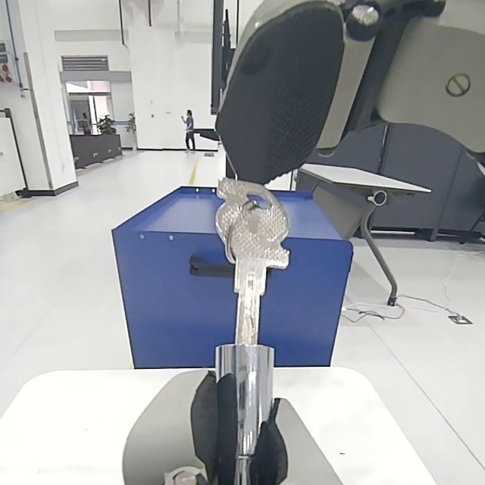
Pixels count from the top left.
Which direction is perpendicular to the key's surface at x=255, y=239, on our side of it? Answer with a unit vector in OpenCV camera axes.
[0.11, -0.48, -0.87]

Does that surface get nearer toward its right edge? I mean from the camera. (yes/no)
no

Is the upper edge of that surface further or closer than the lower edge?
further

